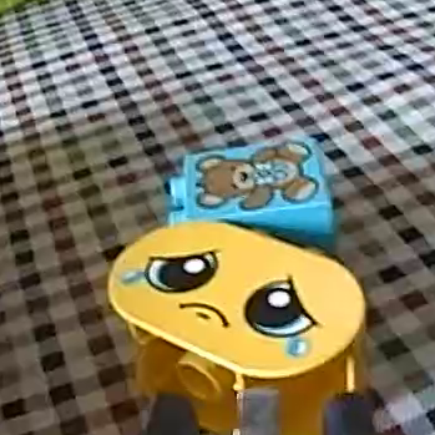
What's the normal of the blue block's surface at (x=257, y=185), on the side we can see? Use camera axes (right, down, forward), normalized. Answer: x=-0.15, y=-0.77, z=-0.62
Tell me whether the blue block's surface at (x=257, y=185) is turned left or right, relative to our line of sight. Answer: left
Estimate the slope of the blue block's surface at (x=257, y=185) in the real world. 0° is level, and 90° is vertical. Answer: 1 degree
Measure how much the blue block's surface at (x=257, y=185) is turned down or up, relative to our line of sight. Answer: 53 degrees up
